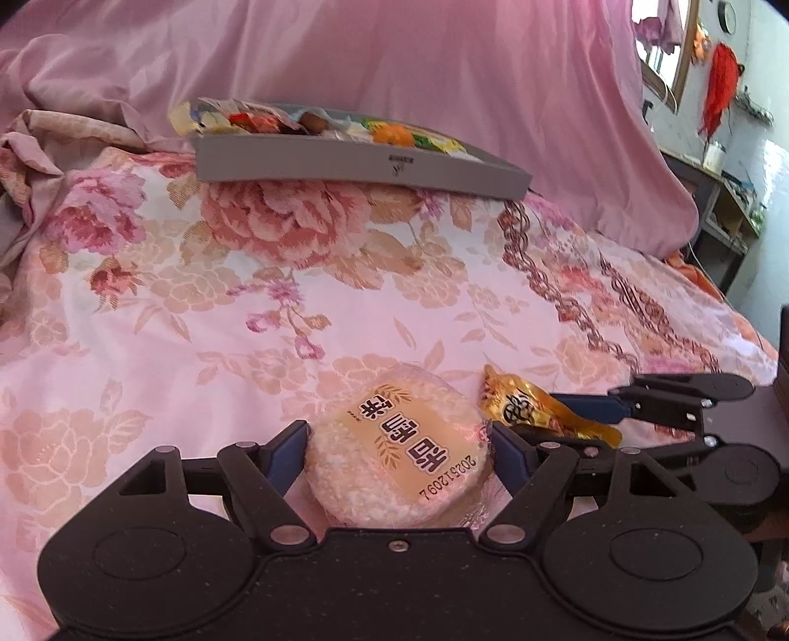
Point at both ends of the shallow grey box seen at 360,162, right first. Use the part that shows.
529,188 and 190,161
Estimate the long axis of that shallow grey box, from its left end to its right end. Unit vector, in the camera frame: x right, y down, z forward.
x=0.86, y=-0.12, z=0.50
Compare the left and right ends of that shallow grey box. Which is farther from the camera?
Right
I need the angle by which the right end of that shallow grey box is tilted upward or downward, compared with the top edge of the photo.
Down by 5°
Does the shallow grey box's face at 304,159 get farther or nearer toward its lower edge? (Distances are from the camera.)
Farther
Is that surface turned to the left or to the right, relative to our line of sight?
Right
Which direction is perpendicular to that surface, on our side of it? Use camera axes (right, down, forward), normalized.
x=0.42, y=0.66, z=-0.62
